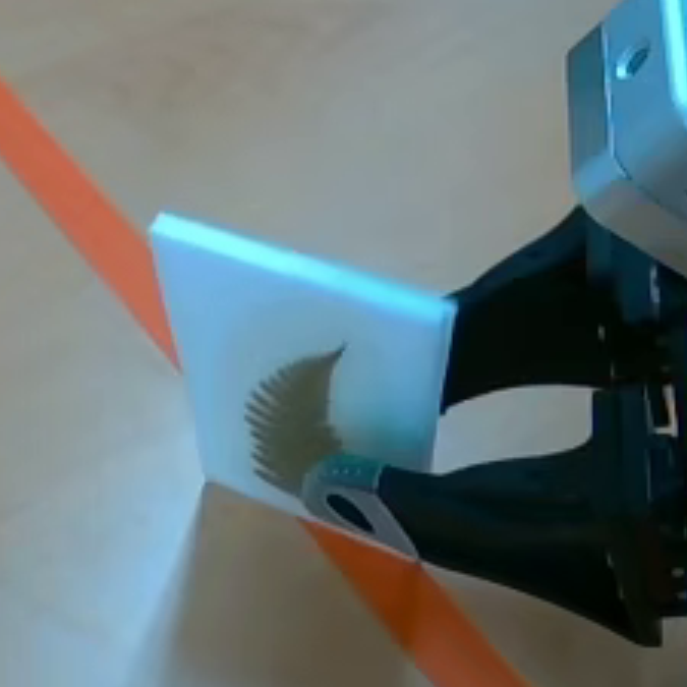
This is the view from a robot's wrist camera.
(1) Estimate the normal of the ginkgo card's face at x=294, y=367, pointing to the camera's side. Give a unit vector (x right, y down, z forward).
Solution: [-0.31, 0.73, -0.61]
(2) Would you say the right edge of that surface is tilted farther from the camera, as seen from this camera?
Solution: Nope
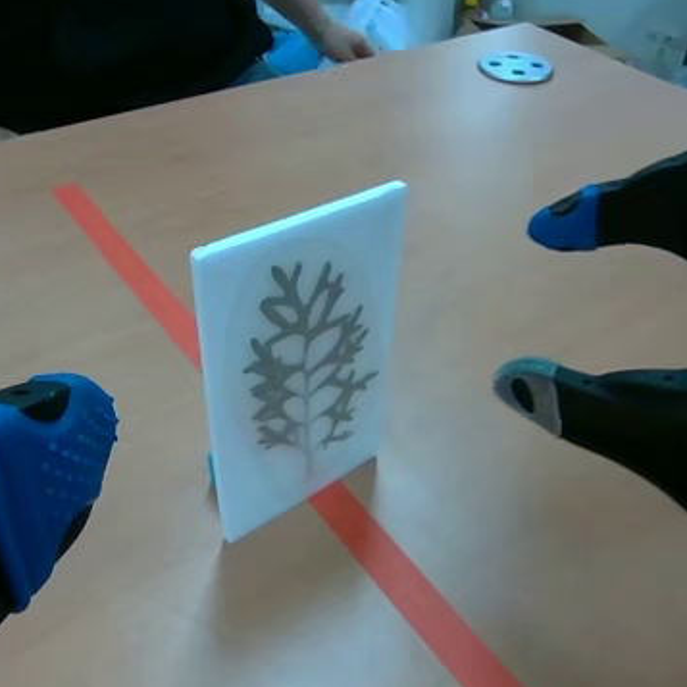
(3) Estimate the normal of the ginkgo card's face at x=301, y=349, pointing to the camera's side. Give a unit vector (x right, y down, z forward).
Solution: [0.61, 0.51, -0.61]
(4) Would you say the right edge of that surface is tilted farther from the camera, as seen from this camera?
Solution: Yep
